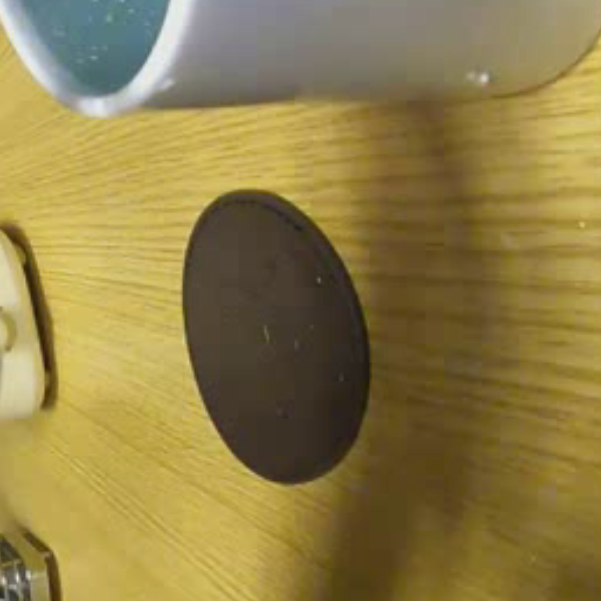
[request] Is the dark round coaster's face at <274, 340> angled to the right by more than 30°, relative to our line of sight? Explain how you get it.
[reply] Normal (right, down, forward): [-0.77, 0.15, -0.62]
Result: Nope.
